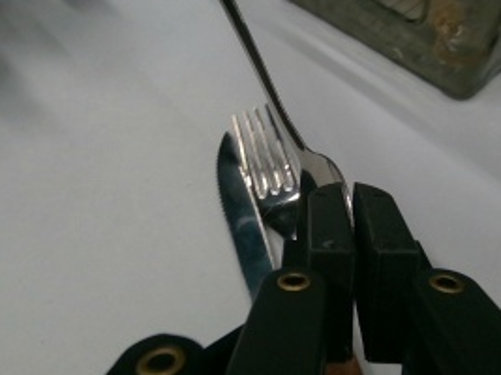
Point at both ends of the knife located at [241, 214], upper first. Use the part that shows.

[219, 135] and [264, 294]

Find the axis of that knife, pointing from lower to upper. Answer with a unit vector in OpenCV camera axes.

[-0.24, -0.76, 0.60]

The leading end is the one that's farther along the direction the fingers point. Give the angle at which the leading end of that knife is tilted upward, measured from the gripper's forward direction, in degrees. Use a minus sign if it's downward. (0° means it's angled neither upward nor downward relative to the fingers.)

35

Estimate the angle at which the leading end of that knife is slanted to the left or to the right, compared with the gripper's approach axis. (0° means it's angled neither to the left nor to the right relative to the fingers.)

left by 22°

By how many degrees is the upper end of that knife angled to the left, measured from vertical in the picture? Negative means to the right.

16

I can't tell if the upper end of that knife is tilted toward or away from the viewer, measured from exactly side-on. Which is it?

away

